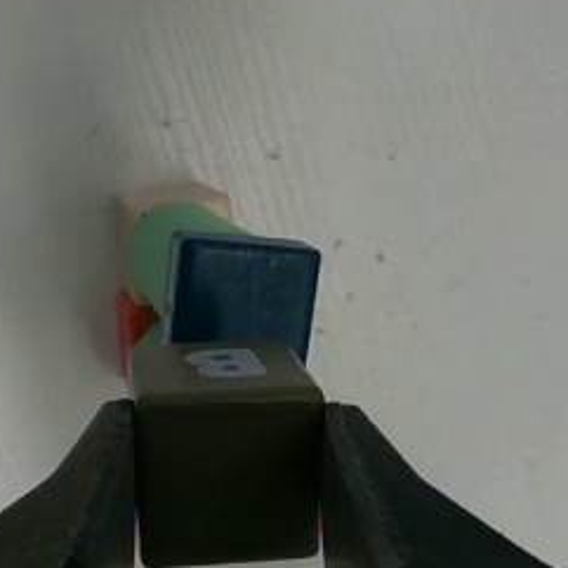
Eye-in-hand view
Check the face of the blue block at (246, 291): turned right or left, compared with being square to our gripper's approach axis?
right
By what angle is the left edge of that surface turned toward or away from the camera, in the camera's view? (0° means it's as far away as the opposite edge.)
toward by 16°
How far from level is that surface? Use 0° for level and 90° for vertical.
2°
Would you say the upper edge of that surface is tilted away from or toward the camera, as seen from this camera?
toward
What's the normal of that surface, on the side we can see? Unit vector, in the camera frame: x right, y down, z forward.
(0.31, 0.17, -0.94)
